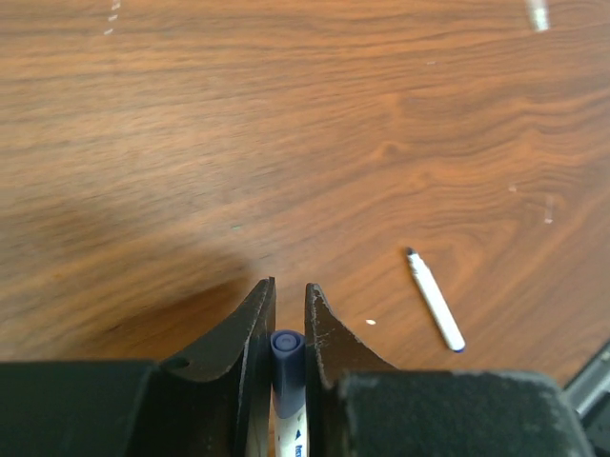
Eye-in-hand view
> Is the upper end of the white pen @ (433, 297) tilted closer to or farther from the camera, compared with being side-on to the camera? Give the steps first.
Ends: upper (408, 247); lower (460, 351)
Axis, lower to upper (right, down, forward): [-0.49, -0.81, -0.32]
Result: Closer
